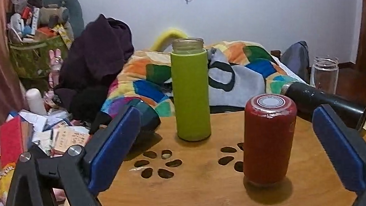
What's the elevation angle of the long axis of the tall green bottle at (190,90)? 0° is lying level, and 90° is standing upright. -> 89°
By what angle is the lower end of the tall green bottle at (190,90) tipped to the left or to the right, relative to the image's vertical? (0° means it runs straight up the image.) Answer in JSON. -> {"direction": "right", "degrees": 4}
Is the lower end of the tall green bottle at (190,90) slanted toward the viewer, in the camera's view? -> no
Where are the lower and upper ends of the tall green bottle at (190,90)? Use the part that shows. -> (195,141) and (187,38)
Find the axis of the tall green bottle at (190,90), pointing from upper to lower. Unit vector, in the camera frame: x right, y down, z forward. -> x=0.08, y=0.90, z=0.42
